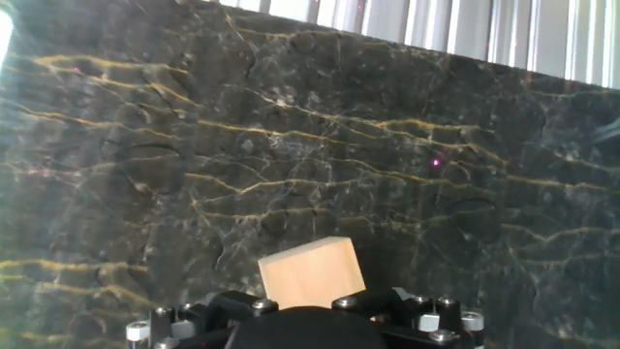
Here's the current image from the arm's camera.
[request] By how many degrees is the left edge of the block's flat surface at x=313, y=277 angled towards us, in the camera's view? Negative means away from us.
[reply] 7
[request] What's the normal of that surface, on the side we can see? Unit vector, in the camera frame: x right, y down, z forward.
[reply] (0.12, -0.17, -0.98)
